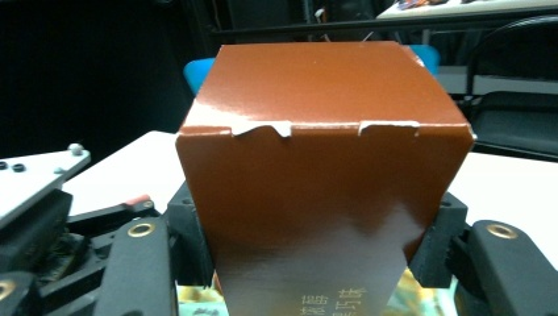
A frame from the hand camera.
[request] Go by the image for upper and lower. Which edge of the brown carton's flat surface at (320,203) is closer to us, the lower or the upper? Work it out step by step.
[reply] Normal (right, down, forward): [-0.01, 0.61, -0.79]
Result: The upper edge.
